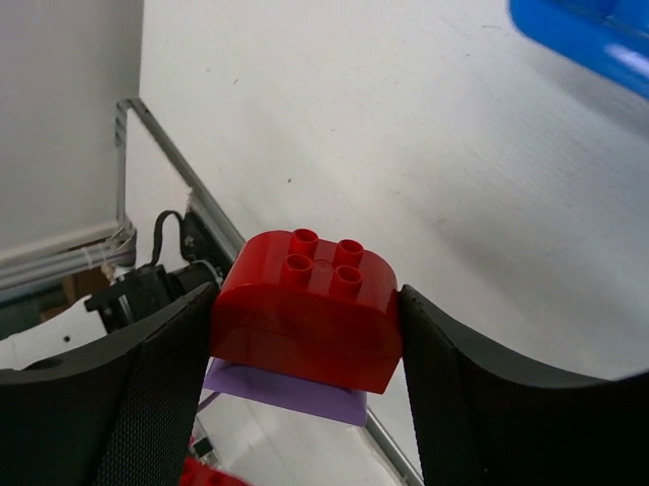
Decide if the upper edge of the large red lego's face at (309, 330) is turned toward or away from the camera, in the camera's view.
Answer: Toward the camera.
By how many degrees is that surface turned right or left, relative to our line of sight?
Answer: 8 degrees left.
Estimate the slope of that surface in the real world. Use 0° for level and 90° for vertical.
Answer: 41 degrees.
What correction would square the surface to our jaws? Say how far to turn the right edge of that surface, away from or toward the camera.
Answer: Turn it 4 degrees away from the camera.
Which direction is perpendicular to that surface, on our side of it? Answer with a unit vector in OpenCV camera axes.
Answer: x=-0.08, y=0.48, z=-0.88
